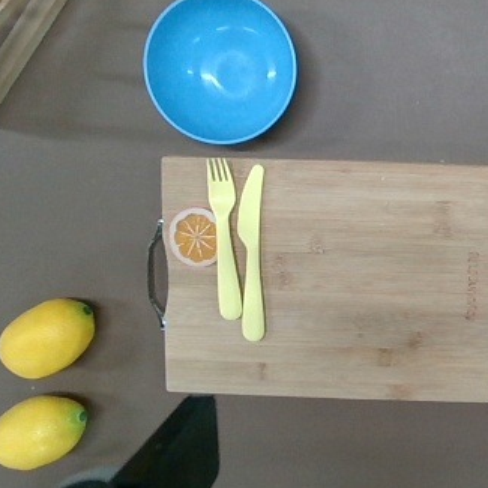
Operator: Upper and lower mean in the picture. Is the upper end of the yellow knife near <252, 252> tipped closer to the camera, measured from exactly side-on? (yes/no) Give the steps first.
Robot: Ends: upper <249, 165>; lower <254, 340>
Axis, lower to upper (right, down, forward): x=-0.04, y=-0.98, z=-0.19
Result: Yes
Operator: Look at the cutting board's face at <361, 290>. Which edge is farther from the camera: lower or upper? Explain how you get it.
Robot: Normal (right, down, forward): x=-0.29, y=0.20, z=-0.93
Result: The lower edge
